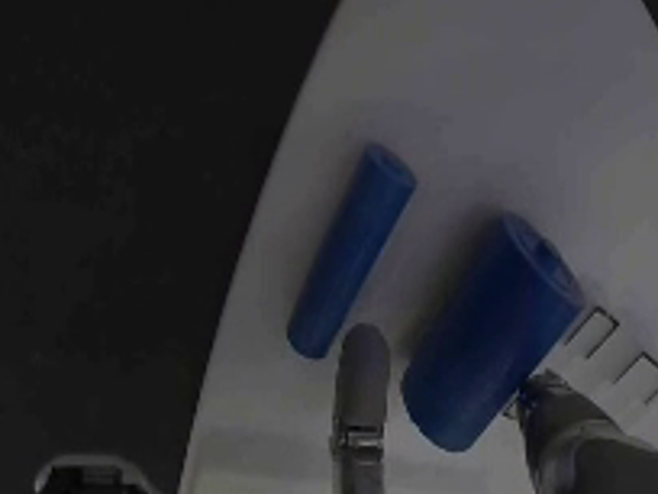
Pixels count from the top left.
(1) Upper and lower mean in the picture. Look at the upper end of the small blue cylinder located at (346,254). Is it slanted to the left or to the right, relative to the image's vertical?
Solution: right
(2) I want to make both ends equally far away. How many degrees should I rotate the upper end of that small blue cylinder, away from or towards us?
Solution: turn it 27 degrees away from us
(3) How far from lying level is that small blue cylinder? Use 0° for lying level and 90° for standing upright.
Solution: 2 degrees
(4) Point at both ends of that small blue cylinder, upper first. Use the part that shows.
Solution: (397,159) and (298,349)
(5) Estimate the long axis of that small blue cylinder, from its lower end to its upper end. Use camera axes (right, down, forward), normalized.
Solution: x=0.46, y=-0.76, z=-0.45
